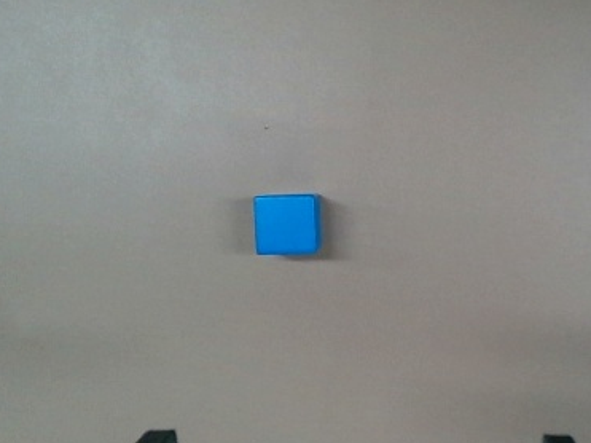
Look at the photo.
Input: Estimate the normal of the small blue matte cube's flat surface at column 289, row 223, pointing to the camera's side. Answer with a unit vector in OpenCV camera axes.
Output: [-0.14, -0.01, -0.99]
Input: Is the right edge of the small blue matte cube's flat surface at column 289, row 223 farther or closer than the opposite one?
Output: closer
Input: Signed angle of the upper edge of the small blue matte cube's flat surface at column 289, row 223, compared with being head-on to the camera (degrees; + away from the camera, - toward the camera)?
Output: 1
